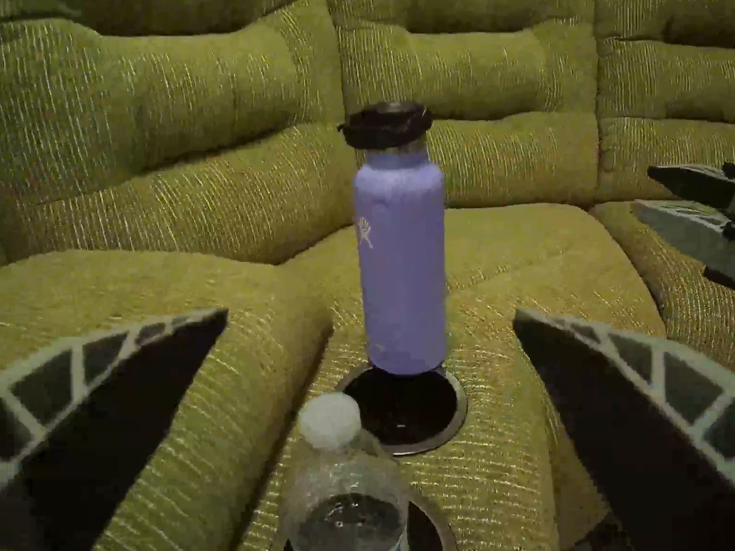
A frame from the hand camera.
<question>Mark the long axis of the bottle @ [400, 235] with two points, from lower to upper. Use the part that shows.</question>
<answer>[409, 375] and [391, 102]</answer>
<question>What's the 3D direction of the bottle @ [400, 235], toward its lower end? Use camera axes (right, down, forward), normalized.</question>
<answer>x=0.08, y=0.89, z=0.46</answer>
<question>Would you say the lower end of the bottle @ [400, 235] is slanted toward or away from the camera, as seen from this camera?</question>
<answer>Away.</answer>
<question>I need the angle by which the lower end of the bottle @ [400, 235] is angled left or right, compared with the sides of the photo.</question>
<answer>4 degrees right.</answer>
